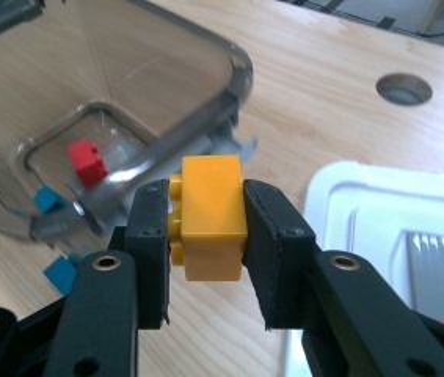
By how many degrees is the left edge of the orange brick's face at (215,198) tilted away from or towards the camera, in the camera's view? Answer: towards by 5°
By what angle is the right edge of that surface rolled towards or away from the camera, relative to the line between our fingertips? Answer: towards by 2°
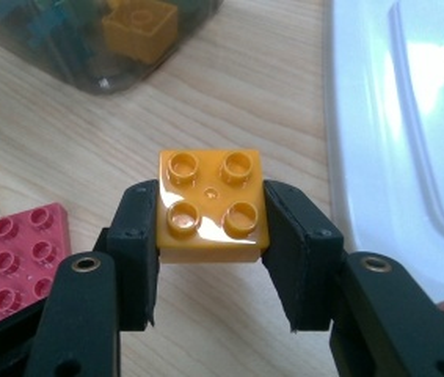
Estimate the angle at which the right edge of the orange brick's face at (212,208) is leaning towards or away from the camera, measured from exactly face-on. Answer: away by 4°
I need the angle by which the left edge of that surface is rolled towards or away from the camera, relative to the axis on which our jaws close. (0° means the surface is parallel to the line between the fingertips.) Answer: away by 1°
